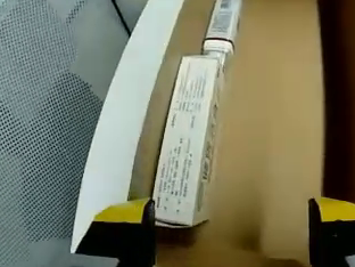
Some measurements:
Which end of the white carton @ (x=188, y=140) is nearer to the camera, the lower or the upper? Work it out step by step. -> Ends: upper (x=203, y=55); lower (x=176, y=225)
Axis, lower to upper (right, down, forward): (0.18, -0.96, 0.22)
Result: lower
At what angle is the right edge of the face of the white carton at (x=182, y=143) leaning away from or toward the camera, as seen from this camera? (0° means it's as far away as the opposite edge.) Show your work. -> Normal (right, down, forward): (-0.24, -0.28, -0.93)
Result: 13° toward
